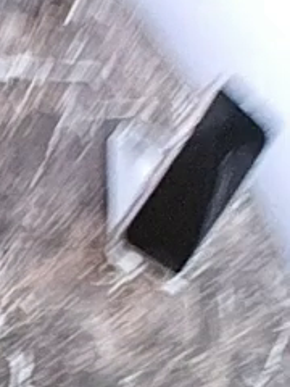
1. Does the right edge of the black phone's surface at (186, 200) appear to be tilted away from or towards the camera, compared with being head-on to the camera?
Away
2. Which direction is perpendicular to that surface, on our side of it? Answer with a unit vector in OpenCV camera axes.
(0.40, 0.42, -0.81)
